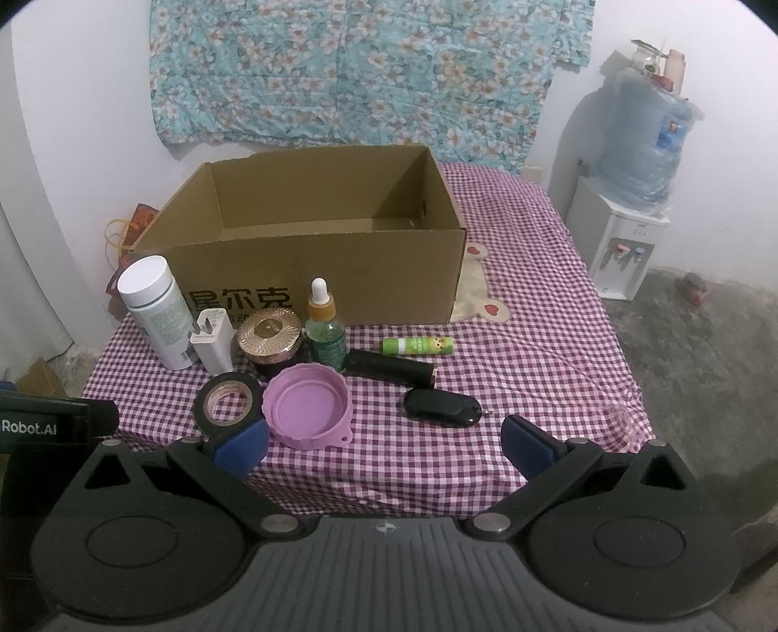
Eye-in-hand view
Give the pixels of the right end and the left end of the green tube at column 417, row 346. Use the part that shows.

column 454, row 346 and column 380, row 346

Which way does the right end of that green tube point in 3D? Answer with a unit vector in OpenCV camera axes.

(1.00, 0.01, 0.06)

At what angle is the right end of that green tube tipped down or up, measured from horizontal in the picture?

0 degrees.

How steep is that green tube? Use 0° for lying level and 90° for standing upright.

2 degrees.

